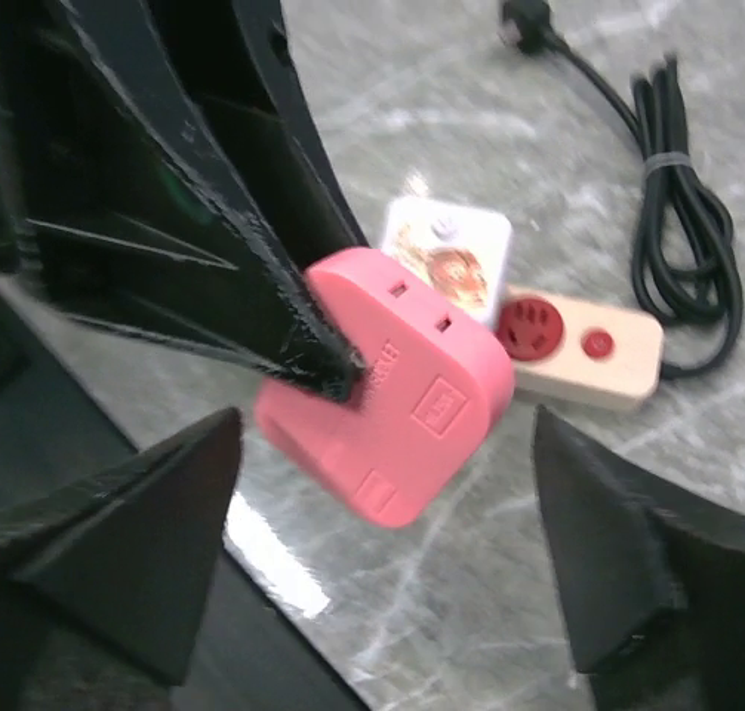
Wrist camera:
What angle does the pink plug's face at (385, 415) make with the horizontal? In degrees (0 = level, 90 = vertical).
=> 51°.
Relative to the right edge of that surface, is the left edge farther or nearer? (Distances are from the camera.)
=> Farther.
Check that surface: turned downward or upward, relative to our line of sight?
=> Downward.
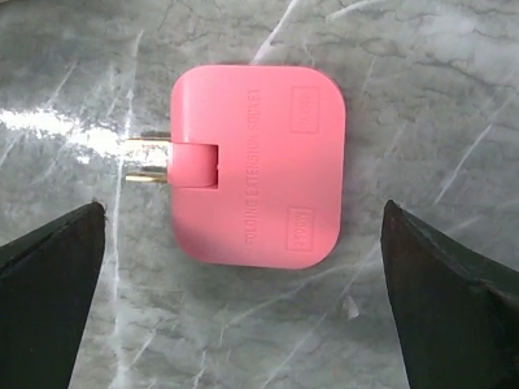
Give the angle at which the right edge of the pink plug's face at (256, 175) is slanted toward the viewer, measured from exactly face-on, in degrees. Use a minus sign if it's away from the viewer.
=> 7
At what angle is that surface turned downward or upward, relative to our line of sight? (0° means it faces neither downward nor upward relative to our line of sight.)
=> Downward by 10°.
